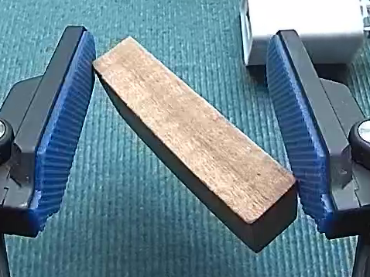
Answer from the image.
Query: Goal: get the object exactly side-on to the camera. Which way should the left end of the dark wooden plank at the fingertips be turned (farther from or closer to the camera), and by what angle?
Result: turn it 29 degrees closer to the camera
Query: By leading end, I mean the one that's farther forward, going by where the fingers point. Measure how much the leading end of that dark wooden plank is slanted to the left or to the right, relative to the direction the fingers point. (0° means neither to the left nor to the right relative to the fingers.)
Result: 37 degrees left
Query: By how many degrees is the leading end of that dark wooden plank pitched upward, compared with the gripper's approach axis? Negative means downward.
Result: 11
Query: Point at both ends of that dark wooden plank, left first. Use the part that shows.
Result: x=106, y=49 and x=288, y=226
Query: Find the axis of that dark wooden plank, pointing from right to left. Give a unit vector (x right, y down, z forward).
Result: (-0.61, -0.64, 0.47)
